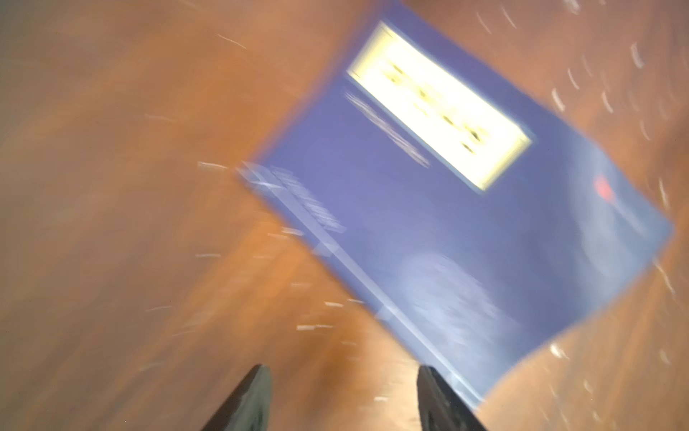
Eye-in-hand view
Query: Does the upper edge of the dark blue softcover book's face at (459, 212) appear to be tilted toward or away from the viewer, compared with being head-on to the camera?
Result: away
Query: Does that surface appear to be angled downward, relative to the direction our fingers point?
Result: no
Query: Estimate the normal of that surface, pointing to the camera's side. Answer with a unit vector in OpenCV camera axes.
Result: x=0.05, y=-0.21, z=-0.98
